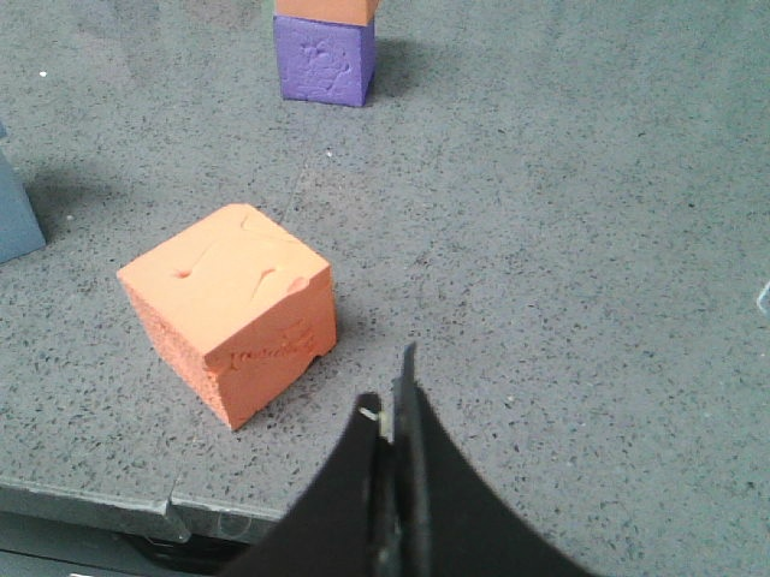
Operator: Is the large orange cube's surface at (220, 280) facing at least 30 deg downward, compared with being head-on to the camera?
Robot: no
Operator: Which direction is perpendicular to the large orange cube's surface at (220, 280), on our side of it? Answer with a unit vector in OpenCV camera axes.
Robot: (0.02, -0.64, -0.77)
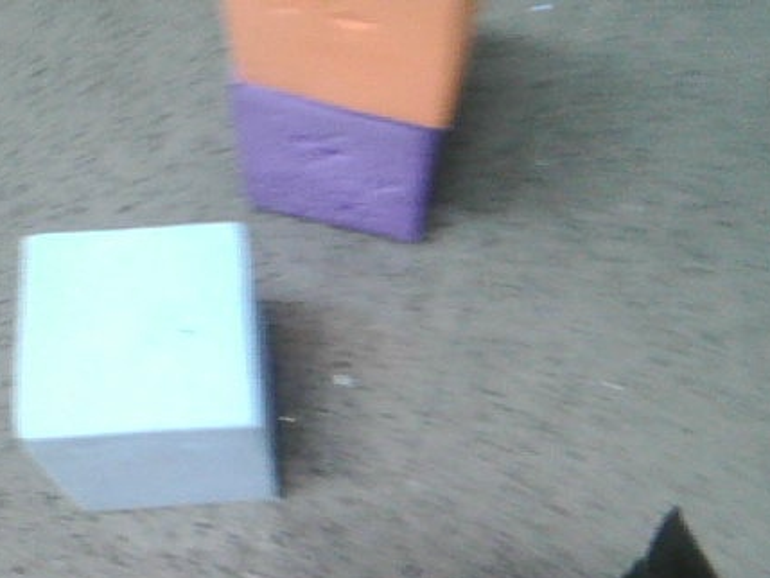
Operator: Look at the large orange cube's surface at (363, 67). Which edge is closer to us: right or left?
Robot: the right edge
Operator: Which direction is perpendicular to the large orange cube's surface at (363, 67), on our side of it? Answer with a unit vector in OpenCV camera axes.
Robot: (-0.26, 0.84, -0.48)
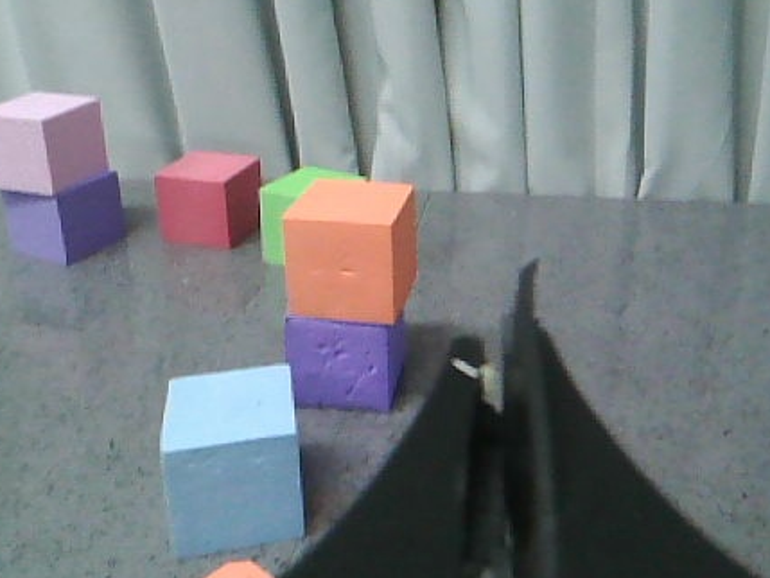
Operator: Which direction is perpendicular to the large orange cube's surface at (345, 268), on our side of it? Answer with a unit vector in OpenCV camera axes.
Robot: (-0.21, 0.50, -0.84)
